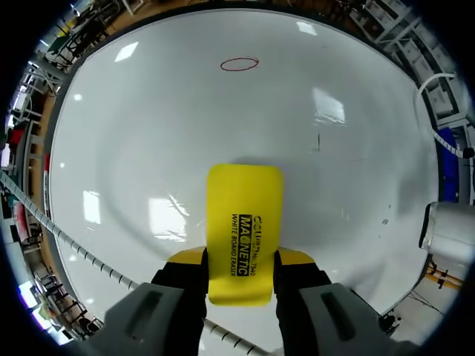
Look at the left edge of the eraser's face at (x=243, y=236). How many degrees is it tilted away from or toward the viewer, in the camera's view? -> 4 degrees toward the viewer
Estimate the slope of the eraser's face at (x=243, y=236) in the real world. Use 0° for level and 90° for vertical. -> 5 degrees
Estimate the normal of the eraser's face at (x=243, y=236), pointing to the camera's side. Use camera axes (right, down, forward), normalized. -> (0.02, -0.12, -0.99)
